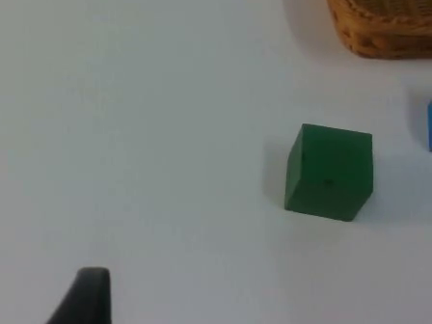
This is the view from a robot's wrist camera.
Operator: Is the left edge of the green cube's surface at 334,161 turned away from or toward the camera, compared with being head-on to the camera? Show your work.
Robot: Normal (right, down, forward): [0.11, -0.53, -0.84]
Result: Toward the camera
